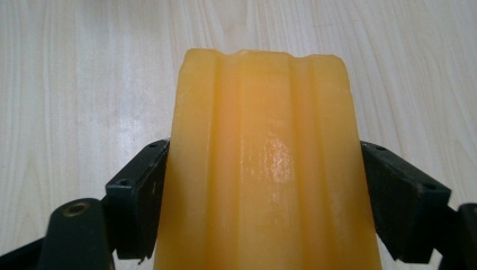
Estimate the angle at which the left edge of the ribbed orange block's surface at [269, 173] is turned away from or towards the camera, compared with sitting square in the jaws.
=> 0°
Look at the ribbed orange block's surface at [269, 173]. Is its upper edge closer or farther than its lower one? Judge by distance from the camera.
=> farther
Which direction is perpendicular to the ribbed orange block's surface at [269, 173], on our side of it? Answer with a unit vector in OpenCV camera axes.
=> (0.01, -0.31, -0.95)
